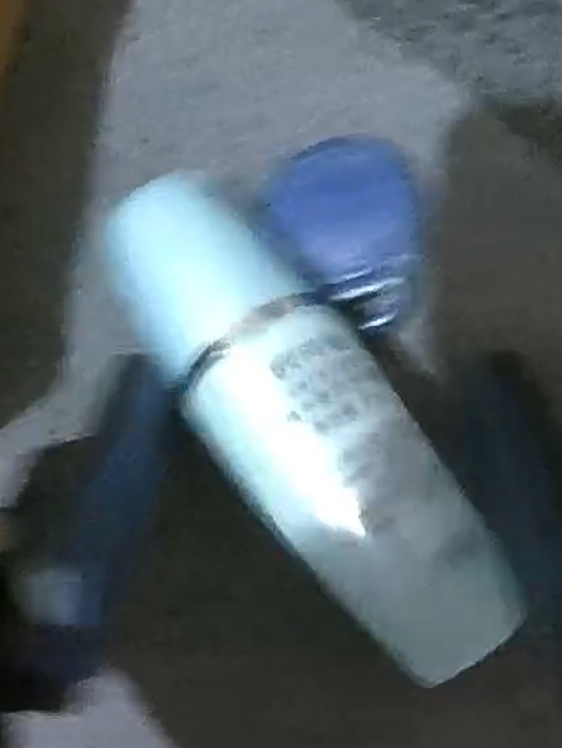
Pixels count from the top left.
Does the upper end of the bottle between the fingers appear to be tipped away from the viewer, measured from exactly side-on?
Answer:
yes
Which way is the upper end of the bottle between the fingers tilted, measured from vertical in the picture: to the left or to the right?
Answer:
left
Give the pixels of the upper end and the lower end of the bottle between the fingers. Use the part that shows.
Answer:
x=139, y=189 and x=483, y=657
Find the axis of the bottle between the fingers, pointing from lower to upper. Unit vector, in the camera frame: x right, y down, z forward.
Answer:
(-0.57, -0.80, 0.20)
